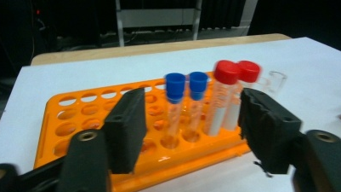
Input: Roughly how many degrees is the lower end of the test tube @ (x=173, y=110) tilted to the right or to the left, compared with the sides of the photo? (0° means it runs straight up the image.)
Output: 4 degrees to the left
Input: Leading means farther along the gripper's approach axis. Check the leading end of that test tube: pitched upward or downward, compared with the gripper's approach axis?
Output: downward
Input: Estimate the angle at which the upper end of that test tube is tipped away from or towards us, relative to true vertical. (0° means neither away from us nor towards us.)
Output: 5 degrees towards us
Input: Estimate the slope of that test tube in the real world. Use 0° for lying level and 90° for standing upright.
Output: 85 degrees
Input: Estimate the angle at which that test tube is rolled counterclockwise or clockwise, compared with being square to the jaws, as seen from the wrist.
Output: 4 degrees clockwise
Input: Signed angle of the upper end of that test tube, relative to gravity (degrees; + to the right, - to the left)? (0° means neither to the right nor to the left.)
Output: -1
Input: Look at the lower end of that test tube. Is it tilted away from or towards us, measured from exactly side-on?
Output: away from us
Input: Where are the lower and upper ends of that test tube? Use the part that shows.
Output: (x=171, y=148) and (x=176, y=72)
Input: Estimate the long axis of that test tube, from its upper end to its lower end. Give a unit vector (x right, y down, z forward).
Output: x=-0.04, y=0.74, z=0.67
